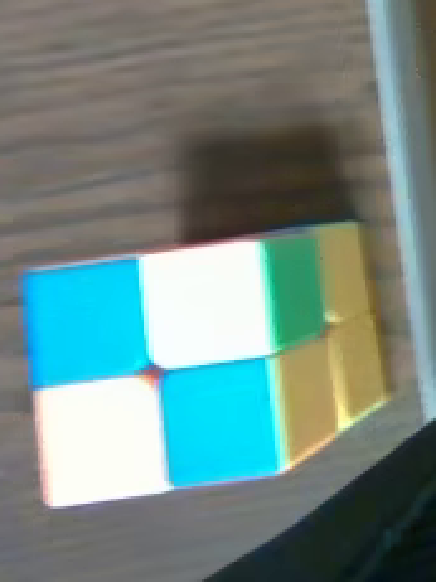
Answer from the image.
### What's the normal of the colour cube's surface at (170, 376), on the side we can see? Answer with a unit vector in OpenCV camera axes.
x=-0.53, y=0.12, z=-0.84

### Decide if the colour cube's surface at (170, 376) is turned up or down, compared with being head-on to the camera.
Down.

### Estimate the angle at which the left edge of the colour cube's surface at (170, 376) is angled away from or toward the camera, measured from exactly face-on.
Away by 35 degrees.

